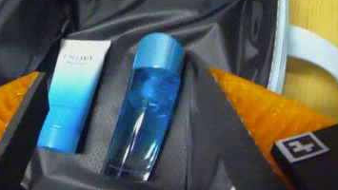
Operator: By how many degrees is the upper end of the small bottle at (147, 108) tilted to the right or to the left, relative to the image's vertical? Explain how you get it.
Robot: Ends: upper (166, 34); lower (125, 178)
Result: Right by 16°.
